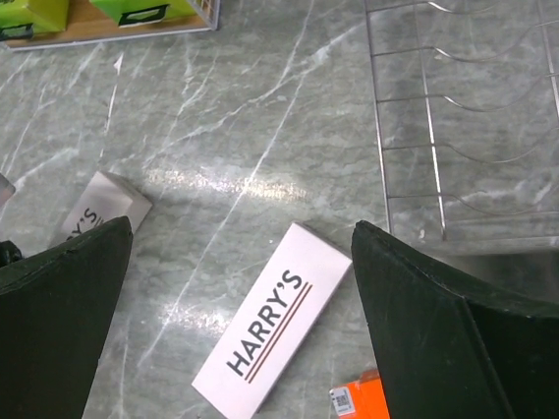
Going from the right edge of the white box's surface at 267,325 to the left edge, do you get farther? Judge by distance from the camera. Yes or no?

yes

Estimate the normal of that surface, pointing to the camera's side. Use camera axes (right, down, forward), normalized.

(-0.25, -0.08, -0.96)

